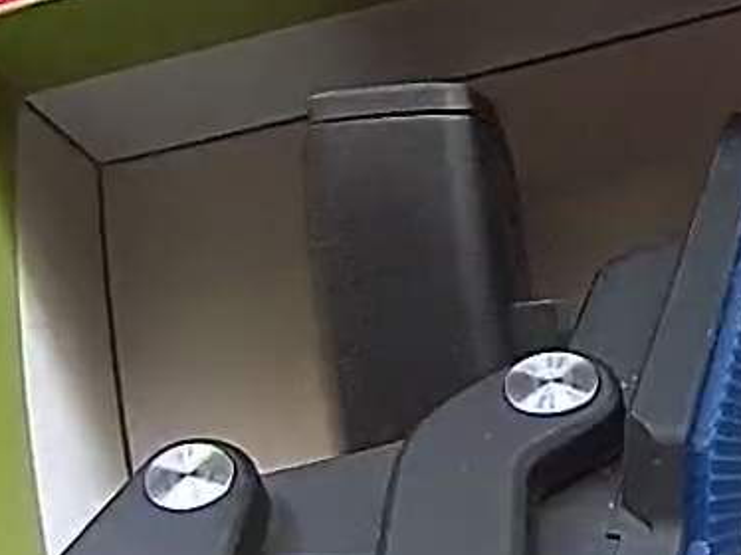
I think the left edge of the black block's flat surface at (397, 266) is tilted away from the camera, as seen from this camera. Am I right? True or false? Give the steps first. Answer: Normal (right, down, forward): (-0.20, -0.24, -0.95)
Result: True.
